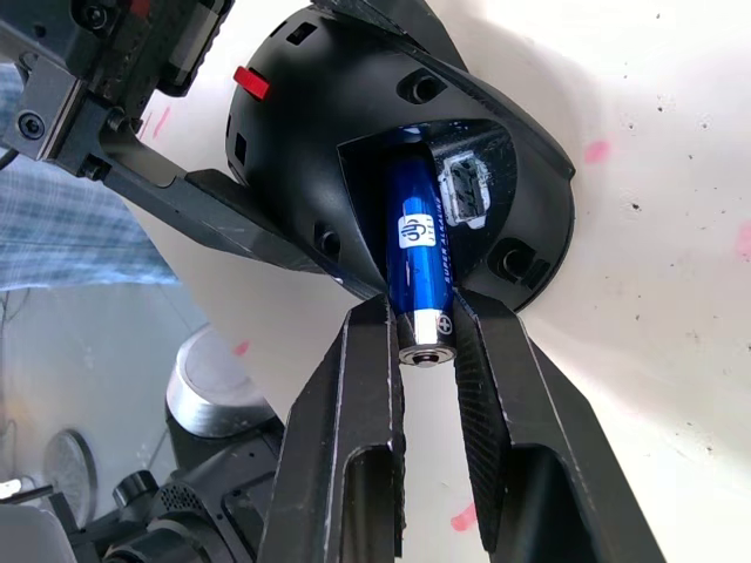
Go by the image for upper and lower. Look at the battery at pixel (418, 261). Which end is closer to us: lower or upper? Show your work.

Ends: upper (410, 154); lower (426, 366)
Axis, lower to upper (right, down, forward): [-0.03, -0.91, 0.41]
Result: Lower

